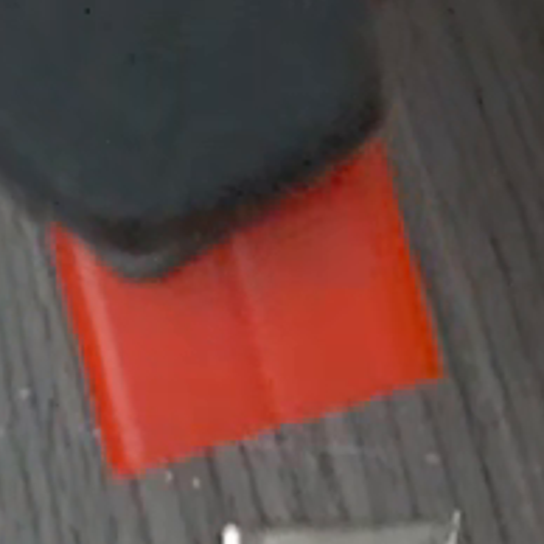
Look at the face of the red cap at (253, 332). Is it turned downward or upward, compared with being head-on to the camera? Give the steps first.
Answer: Normal (right, down, forward): (0.08, 0.19, -0.98)
Result: Down.
